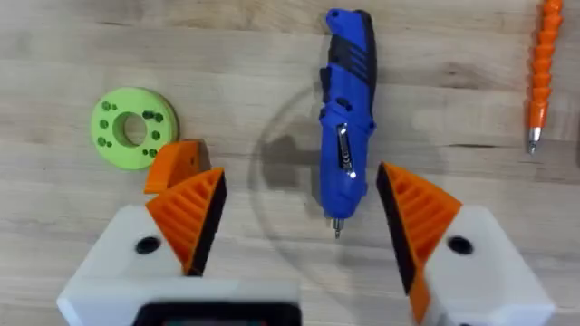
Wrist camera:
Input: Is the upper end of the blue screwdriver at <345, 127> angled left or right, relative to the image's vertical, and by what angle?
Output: right by 5 degrees
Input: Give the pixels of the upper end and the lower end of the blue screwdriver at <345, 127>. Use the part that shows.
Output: <356, 8> and <335, 237>
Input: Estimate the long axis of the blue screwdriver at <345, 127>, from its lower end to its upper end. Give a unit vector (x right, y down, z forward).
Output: x=0.08, y=-0.99, z=-0.09
